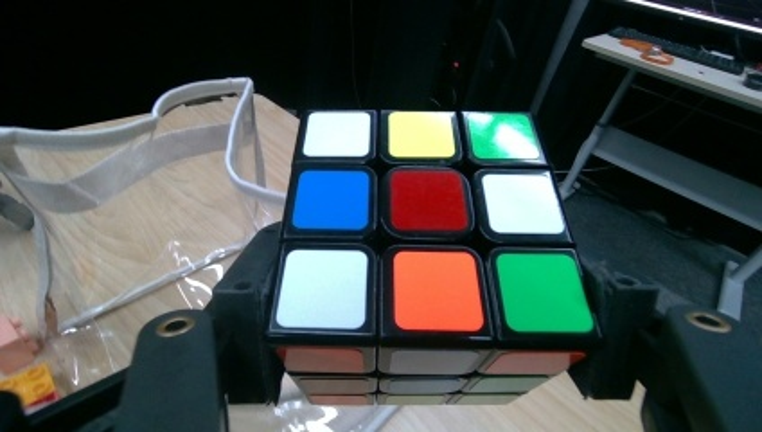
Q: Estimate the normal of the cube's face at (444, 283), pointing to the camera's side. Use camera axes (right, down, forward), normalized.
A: [0.02, -0.55, -0.84]
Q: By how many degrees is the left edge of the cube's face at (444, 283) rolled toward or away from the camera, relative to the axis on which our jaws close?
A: 1 degree toward.
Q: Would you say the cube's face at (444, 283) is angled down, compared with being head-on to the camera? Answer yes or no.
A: No.
